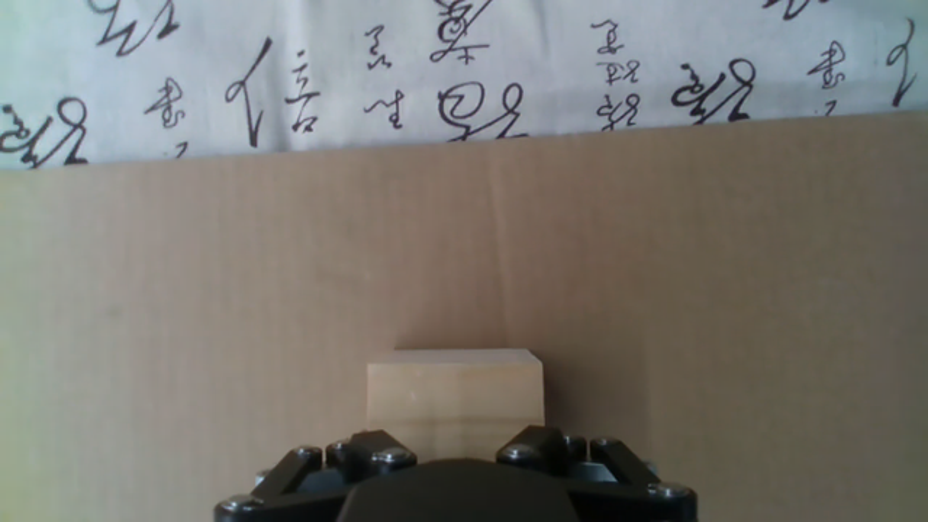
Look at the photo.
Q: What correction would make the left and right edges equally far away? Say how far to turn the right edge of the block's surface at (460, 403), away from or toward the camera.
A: Turn it 3° away from the camera.
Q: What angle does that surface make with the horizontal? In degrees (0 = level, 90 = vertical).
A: 10°.
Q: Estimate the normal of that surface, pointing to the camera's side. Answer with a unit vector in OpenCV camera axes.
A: [-0.05, -0.25, -0.97]
